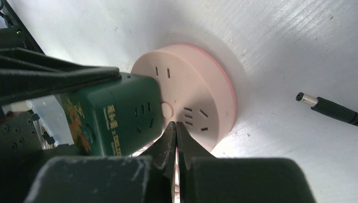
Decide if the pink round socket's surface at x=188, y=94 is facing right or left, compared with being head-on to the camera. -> left
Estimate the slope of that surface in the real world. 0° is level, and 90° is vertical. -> 2°
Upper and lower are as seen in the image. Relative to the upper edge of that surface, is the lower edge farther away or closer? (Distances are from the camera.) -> farther away
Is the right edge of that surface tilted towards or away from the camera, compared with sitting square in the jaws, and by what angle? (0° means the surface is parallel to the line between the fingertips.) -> 38° towards
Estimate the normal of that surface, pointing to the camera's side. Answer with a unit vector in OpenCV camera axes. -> x=-0.61, y=0.37, z=-0.70
